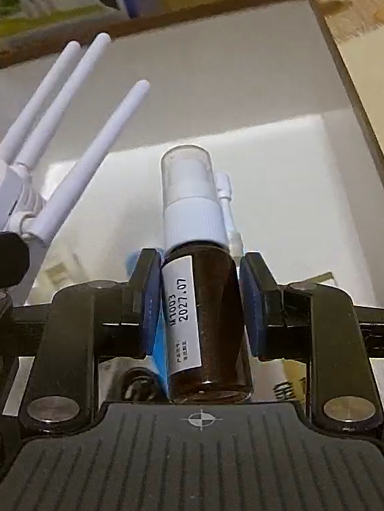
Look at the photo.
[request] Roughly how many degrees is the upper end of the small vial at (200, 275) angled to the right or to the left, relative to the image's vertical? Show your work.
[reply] Ends: upper (186, 145); lower (215, 405)
Result: 6° to the left.
